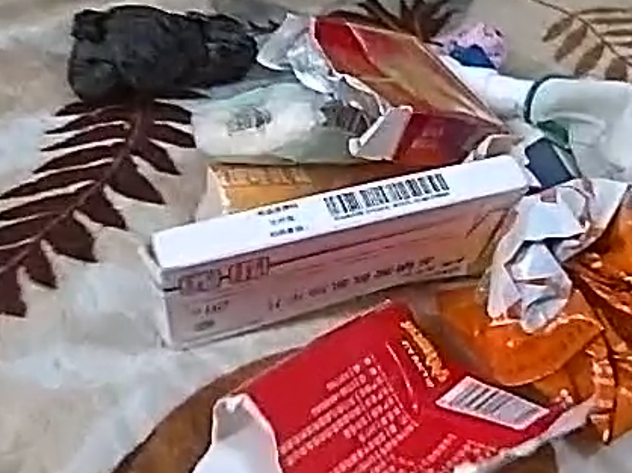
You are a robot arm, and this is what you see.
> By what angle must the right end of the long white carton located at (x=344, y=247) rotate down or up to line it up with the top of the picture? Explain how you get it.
Ends: right (x=534, y=196); left (x=154, y=302)
Result: turn it 16 degrees down
